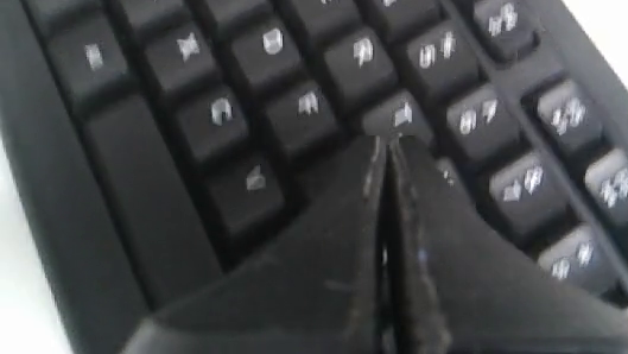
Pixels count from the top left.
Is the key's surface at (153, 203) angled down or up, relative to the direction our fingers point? Up.
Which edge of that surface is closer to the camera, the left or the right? Right.
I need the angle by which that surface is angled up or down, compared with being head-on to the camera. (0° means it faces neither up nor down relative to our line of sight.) Up by 3°.
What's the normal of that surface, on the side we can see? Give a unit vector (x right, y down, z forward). (-0.15, -0.07, -0.99)
